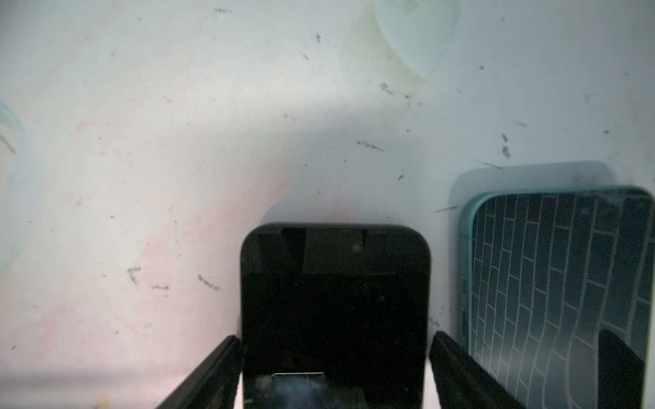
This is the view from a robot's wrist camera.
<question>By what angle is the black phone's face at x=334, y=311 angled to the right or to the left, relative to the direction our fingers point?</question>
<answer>1° right.</answer>
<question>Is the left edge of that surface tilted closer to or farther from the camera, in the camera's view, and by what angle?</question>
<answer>2° closer.</answer>
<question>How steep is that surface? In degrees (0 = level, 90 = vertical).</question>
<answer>0°.</answer>
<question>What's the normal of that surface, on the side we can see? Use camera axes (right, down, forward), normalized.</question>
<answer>x=0.00, y=0.02, z=-1.00</answer>
